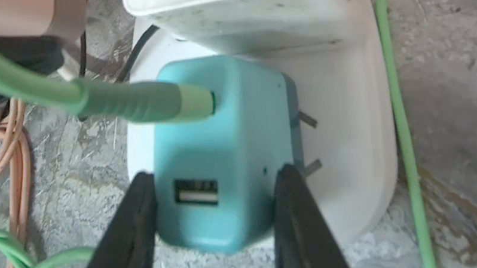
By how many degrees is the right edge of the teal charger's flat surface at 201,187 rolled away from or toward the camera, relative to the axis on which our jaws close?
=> Toward by 23°.
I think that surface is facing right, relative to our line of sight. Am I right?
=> No.
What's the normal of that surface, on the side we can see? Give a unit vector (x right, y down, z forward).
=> (-0.31, 0.06, -0.95)
